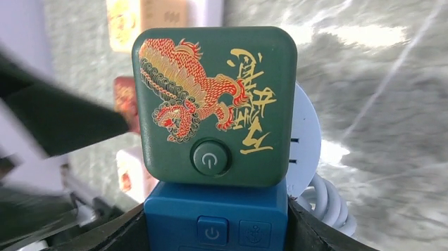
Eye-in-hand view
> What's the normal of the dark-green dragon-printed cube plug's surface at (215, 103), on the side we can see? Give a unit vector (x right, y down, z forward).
(-0.15, 0.23, -0.96)
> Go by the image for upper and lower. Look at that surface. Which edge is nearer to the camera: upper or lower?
Upper.
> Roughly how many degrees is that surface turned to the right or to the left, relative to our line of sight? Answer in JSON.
{"direction": "left", "degrees": 10}
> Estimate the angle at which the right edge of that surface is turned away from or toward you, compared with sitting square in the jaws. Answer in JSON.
{"direction": "toward", "degrees": 6}
